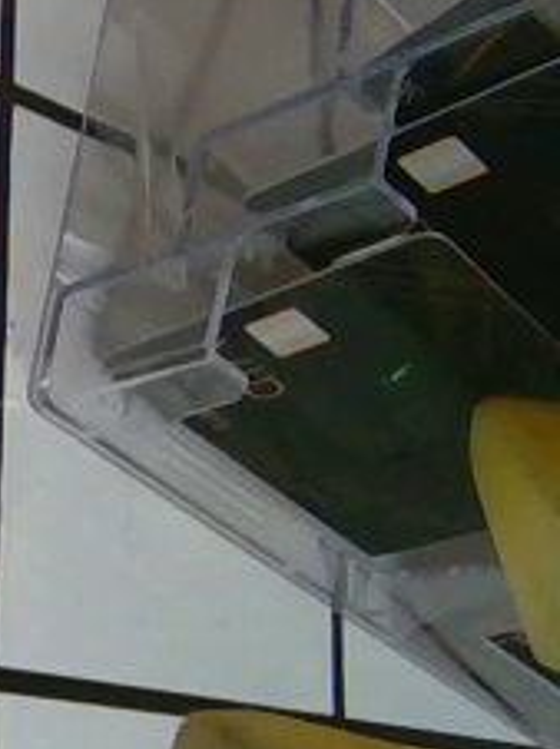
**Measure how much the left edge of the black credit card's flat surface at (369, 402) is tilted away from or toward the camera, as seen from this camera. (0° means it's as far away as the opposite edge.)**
toward the camera by 2°

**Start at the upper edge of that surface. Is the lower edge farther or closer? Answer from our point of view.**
farther

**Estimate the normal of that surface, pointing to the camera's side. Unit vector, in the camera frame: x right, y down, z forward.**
[0.00, 0.77, -0.63]

